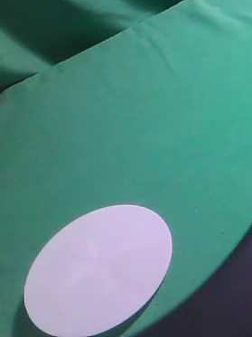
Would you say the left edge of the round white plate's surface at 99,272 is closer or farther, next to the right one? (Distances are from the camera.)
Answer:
Farther.
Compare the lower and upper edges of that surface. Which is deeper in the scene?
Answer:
The upper edge.
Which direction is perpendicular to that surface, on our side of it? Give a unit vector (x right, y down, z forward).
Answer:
[-0.37, -0.66, -0.66]
